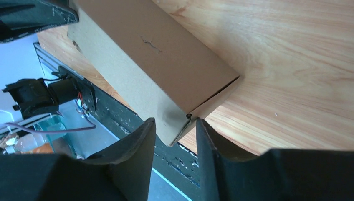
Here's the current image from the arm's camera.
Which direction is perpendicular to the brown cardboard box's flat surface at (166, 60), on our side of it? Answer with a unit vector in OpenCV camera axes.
[0.30, -0.58, -0.76]
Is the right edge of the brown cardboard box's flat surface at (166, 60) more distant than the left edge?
Yes.
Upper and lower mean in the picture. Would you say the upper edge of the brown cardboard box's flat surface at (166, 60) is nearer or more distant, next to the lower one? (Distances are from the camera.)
More distant.
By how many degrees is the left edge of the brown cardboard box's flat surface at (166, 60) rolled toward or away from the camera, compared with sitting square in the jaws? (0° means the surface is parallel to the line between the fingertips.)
18° toward the camera.
